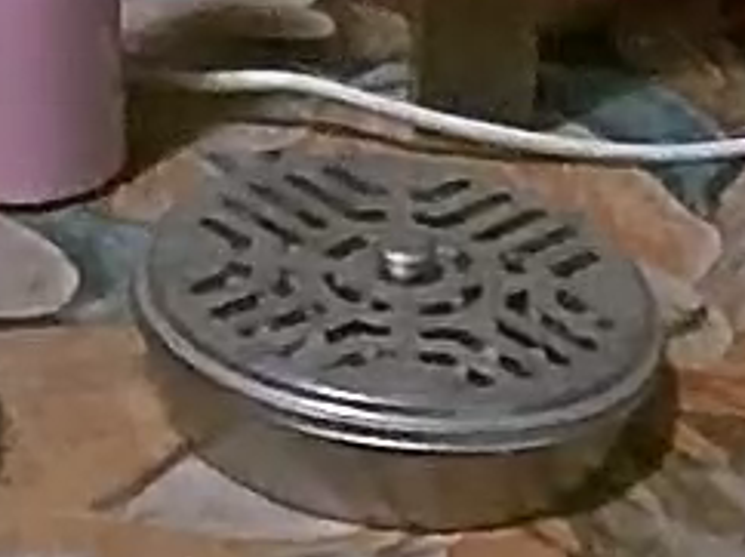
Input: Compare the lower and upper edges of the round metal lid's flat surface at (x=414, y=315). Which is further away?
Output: the upper edge
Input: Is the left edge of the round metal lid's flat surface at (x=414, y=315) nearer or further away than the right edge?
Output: nearer
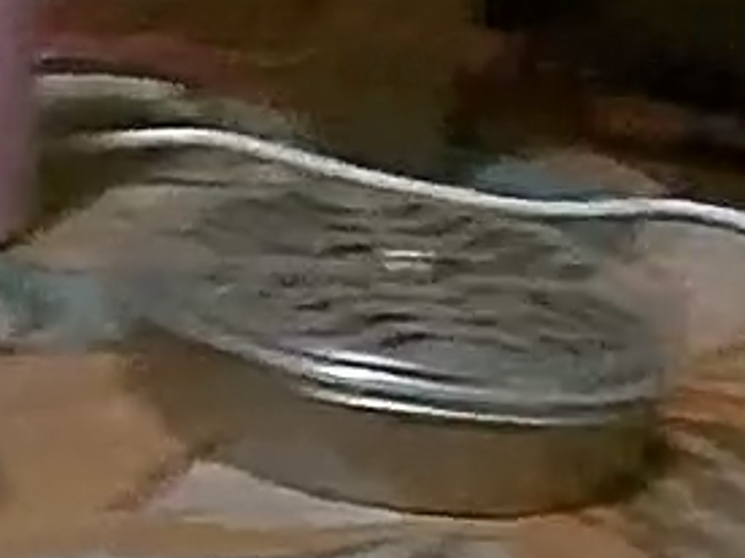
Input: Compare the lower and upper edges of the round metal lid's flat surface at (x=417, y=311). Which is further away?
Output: the upper edge
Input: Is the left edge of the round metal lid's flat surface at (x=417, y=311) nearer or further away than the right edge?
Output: nearer
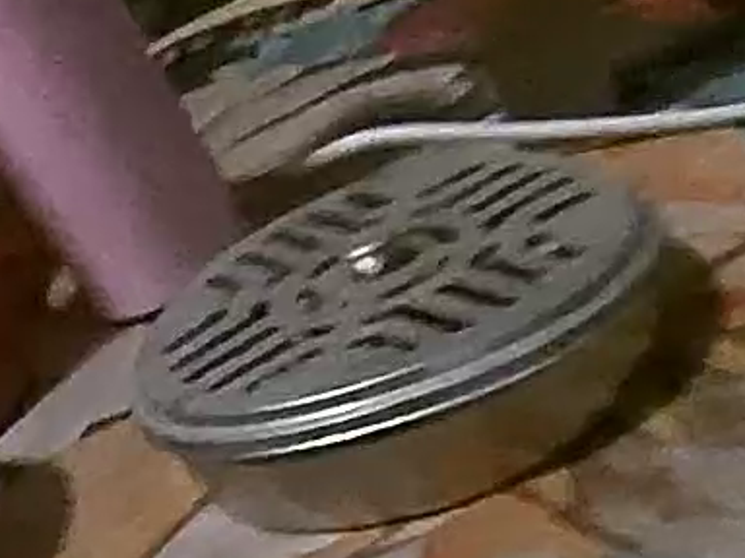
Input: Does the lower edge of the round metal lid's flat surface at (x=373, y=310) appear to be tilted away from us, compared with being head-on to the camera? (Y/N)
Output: N
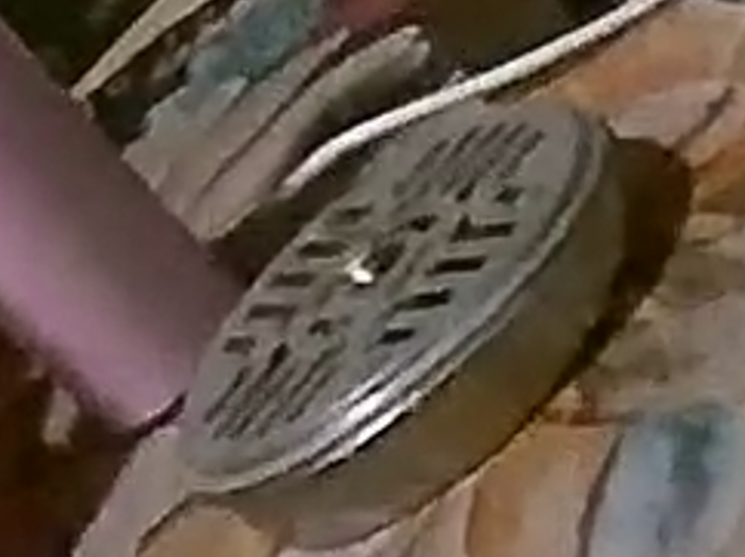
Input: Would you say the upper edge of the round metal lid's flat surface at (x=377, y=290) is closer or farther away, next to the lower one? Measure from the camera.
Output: farther away
